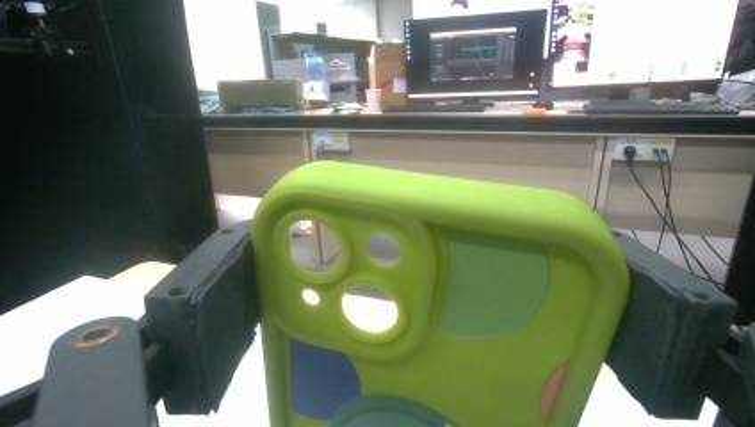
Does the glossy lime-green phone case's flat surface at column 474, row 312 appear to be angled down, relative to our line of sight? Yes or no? Yes.
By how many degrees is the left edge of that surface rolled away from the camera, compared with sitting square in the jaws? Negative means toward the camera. 11
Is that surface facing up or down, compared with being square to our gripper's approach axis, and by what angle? 0°.
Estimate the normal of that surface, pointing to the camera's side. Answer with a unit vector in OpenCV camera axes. (-0.18, 0.28, -0.94)
